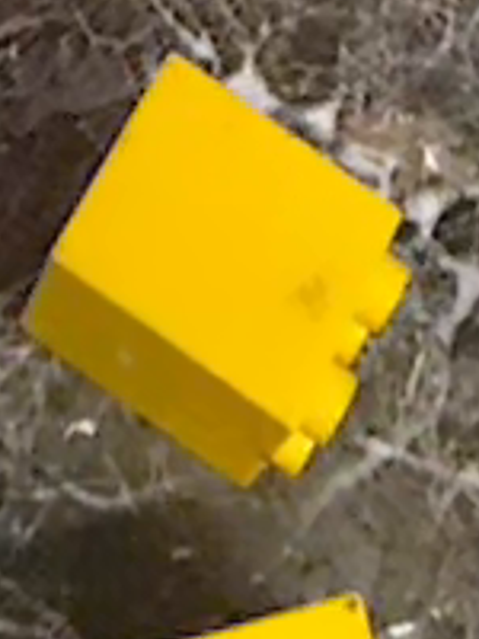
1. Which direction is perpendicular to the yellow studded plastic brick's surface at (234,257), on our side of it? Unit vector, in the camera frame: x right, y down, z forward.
[0.21, -0.25, -0.94]
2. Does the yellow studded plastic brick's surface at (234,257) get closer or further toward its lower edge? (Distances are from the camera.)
closer
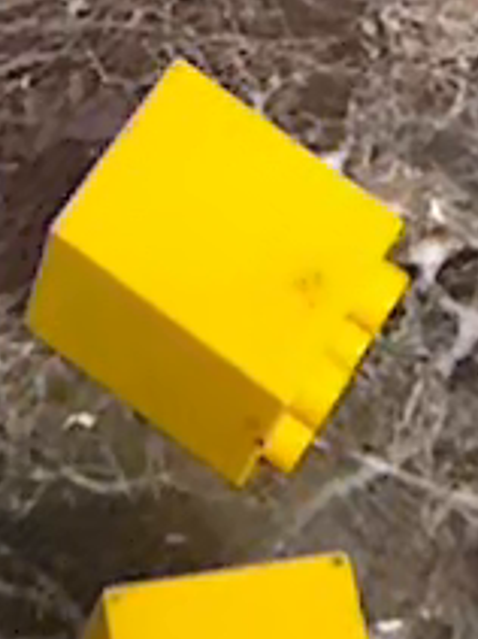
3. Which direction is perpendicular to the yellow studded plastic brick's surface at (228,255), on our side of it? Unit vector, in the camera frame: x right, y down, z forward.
[0.20, -0.37, -0.91]
